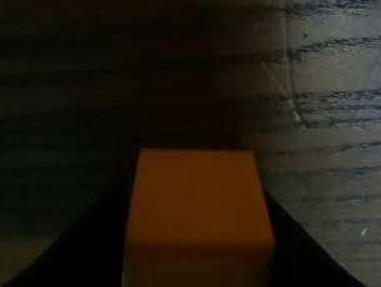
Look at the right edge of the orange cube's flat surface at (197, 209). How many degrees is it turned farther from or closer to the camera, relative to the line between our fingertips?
1° farther

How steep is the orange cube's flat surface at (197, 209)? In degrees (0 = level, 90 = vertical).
83°

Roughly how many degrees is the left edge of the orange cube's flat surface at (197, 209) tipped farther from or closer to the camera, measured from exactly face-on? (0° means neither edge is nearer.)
5° closer

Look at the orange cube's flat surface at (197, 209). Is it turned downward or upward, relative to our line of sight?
Up

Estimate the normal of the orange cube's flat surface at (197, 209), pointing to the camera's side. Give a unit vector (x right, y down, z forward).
(0.05, -0.76, -0.65)

